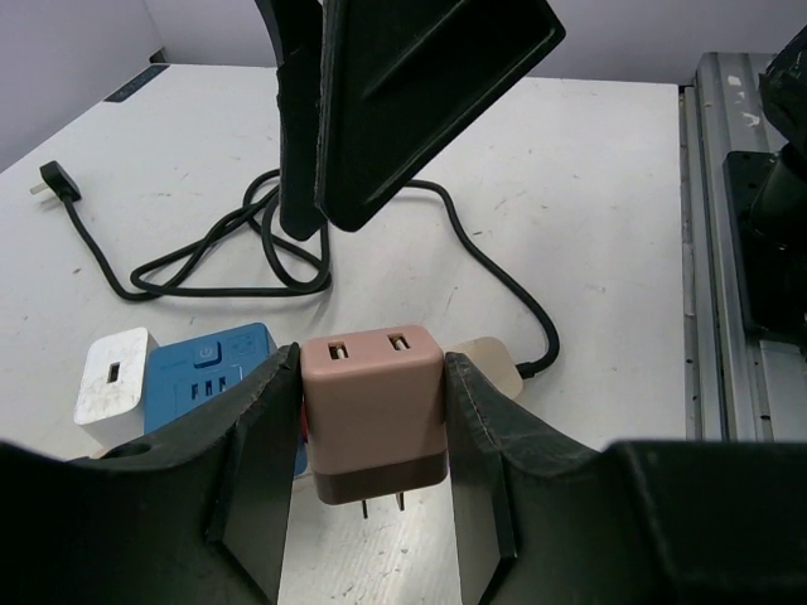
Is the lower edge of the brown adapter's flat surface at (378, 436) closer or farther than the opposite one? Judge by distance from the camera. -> farther
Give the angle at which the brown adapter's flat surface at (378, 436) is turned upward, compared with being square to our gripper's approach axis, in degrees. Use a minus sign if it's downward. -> 31
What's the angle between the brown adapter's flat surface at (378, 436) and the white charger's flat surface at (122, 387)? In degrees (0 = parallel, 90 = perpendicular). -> 65 deg
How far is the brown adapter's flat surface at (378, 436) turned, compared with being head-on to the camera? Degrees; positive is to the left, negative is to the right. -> -14
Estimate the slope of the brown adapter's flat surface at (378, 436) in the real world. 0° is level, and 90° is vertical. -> 62 deg
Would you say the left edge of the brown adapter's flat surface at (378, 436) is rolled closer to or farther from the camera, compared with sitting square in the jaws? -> closer
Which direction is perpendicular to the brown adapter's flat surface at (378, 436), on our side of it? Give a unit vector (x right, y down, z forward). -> x=0.24, y=0.31, z=-0.92
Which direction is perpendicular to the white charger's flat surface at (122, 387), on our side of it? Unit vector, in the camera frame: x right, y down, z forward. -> x=-0.12, y=-0.68, z=-0.72
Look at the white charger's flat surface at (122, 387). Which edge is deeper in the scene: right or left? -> left
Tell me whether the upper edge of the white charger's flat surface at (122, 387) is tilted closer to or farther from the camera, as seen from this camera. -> farther
